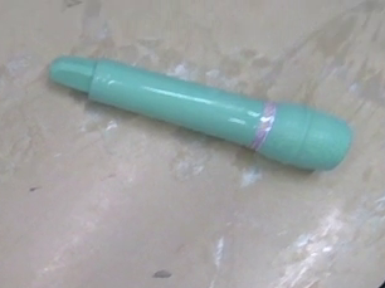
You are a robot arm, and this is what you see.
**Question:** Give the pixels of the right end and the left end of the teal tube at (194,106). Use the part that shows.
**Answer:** (348,150) and (51,66)

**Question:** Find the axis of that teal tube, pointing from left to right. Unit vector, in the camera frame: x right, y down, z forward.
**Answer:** [0.95, 0.30, 0.09]

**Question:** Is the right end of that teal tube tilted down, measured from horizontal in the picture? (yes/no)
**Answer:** Yes

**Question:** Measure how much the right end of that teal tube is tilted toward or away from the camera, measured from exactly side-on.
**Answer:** 4° away from the camera

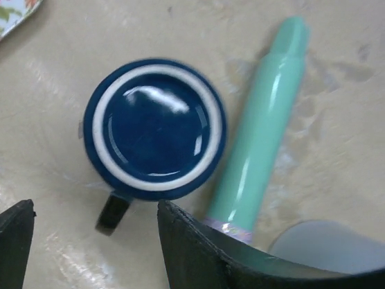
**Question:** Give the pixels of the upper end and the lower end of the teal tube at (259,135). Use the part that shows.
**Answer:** (298,17) and (226,235)

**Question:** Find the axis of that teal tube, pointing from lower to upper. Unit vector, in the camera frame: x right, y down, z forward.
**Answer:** [0.30, -0.92, 0.24]

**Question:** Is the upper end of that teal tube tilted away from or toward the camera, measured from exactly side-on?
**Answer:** Away from the camera

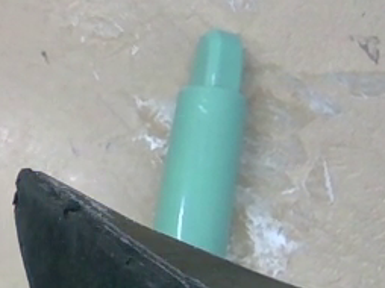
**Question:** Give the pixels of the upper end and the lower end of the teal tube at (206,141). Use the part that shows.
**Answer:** (221,30) and (191,250)

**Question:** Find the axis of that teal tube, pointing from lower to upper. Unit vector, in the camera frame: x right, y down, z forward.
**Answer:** [0.13, -0.94, 0.31]

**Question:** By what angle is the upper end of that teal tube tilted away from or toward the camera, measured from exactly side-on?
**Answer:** 19° away from the camera

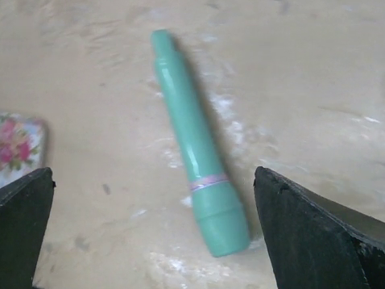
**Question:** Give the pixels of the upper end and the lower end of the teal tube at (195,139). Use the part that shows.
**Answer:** (159,29) and (232,253)

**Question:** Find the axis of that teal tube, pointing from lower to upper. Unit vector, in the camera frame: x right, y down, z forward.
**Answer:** [-0.29, -0.92, 0.25]

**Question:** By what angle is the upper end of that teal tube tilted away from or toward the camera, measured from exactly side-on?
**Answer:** 17° away from the camera

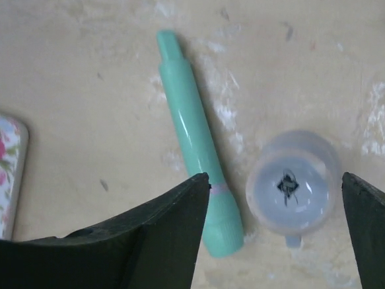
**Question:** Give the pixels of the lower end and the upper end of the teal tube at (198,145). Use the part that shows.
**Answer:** (236,252) and (160,31)

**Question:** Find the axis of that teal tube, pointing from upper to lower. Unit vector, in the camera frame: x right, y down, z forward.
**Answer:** [0.31, 0.94, -0.12]

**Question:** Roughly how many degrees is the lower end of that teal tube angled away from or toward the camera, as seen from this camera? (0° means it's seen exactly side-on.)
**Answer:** 7° toward the camera

